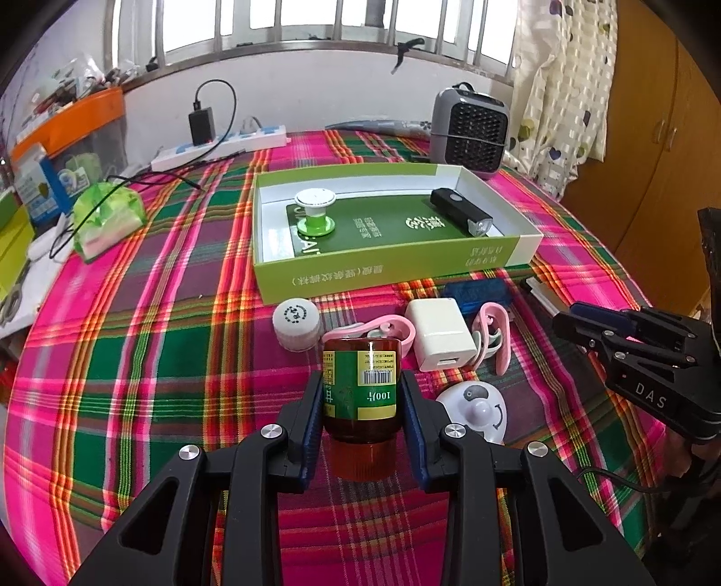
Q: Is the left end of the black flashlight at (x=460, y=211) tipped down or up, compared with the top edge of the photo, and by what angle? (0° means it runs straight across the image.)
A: 38 deg up.
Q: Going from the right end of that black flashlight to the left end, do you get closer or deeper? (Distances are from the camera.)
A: Deeper.
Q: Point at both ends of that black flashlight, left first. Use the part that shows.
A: (x=432, y=190) and (x=487, y=233)
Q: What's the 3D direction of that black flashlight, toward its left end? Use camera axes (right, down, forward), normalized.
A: [-0.51, -0.68, 0.53]
